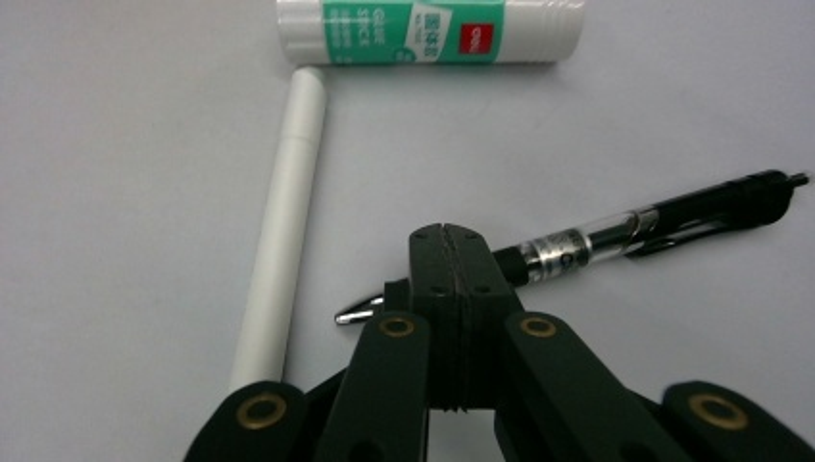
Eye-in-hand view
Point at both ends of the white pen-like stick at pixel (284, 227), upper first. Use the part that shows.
(312, 67) and (256, 391)
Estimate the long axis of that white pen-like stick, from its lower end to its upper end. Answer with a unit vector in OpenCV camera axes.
[0.08, -0.95, 0.30]
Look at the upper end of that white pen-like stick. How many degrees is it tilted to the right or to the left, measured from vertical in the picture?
10 degrees right
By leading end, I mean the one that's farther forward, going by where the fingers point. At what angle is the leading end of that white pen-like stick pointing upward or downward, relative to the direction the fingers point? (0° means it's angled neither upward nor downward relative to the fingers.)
55 degrees up
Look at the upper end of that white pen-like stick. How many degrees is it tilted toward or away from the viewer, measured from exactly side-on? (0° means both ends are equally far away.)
18 degrees away
